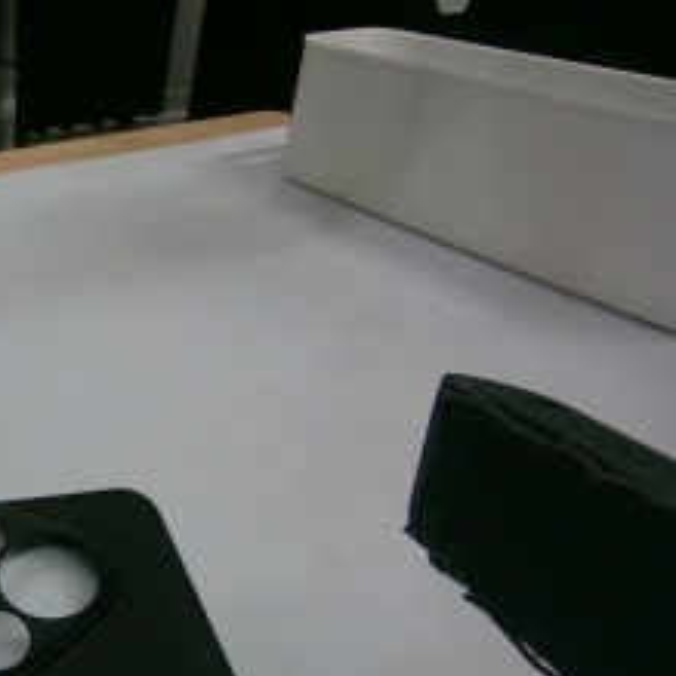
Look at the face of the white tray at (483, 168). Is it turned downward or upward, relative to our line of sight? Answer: Downward
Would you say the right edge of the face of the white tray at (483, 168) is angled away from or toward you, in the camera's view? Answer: Toward me
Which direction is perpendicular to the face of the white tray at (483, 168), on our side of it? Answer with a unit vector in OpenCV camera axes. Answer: (-0.57, 0.31, -0.76)
